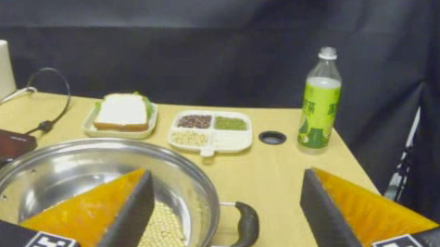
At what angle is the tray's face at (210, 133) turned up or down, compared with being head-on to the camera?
up by 57°
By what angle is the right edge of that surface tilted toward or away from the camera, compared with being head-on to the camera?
toward by 2°
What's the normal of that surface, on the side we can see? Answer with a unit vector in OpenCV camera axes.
(0.00, -0.86, -0.51)
